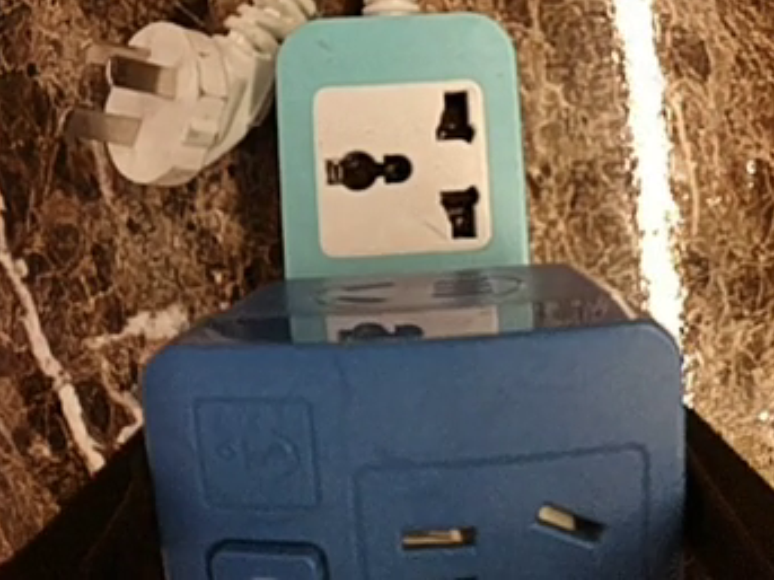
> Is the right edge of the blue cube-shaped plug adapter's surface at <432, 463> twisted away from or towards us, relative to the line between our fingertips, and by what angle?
1 degree towards
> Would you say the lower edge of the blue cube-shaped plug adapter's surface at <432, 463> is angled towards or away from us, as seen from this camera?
away
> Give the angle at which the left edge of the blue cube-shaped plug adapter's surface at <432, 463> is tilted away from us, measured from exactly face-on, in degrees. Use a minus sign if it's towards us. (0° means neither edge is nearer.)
0
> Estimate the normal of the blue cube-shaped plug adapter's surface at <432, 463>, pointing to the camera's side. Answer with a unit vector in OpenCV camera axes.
[-0.06, 0.17, -0.98]
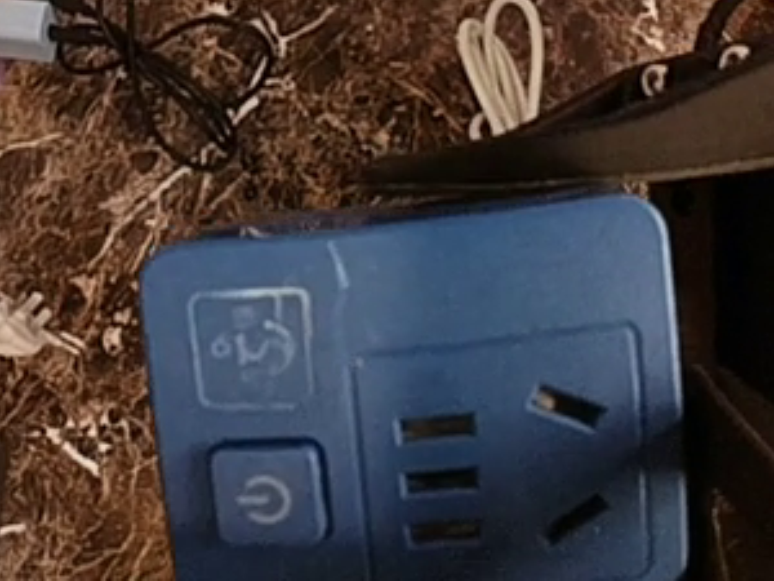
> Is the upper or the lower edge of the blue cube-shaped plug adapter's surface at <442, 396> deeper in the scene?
lower
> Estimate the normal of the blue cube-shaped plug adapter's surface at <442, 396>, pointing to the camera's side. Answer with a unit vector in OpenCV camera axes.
[-0.03, 0.10, -0.99]
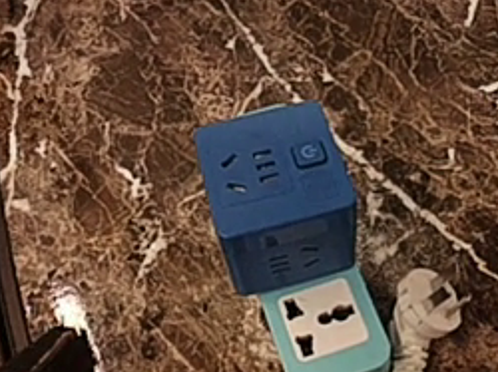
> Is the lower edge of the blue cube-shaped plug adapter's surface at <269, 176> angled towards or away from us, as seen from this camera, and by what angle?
33 degrees towards
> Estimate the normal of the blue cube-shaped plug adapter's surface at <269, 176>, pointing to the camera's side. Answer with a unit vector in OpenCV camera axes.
[-0.08, -0.53, -0.85]
